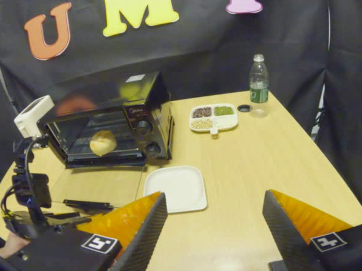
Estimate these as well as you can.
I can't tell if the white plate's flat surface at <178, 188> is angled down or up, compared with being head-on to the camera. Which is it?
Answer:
Up.
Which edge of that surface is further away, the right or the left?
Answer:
The left edge.
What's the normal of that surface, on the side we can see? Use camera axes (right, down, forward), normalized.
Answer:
x=-0.24, y=-0.77, z=-0.59
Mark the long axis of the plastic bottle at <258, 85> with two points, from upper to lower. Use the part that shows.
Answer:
<259, 54> and <257, 116>
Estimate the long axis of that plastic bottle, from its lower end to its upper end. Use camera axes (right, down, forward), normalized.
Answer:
x=-0.14, y=-0.84, z=-0.52
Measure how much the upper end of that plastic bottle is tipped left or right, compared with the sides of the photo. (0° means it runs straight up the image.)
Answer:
1 degree right.
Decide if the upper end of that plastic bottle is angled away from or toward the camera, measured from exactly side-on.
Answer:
Toward the camera.
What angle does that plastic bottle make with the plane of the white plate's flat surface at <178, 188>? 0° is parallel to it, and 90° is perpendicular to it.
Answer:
82 degrees.
